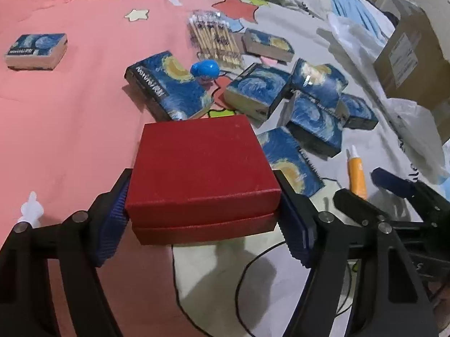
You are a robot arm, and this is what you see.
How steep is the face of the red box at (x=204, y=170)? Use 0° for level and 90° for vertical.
22 deg.

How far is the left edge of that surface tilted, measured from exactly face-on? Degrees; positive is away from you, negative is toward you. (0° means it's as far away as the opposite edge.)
-3

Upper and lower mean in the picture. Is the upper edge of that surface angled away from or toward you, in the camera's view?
Away from me.

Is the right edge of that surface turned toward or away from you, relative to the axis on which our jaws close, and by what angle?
1 deg away from me.

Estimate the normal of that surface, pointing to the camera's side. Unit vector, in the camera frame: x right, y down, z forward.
x=0.09, y=-0.70, z=-0.71

